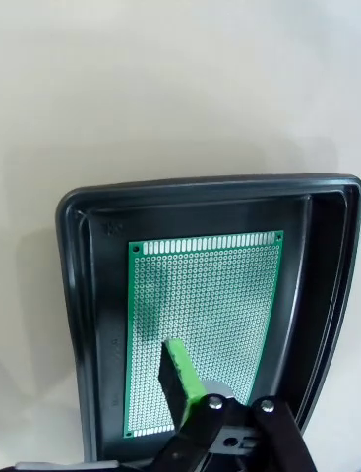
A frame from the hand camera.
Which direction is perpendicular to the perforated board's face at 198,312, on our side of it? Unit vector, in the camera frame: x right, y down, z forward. (0.35, 0.28, -0.89)
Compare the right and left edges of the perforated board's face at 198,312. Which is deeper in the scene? the right edge
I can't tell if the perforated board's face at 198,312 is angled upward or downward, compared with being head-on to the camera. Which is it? downward
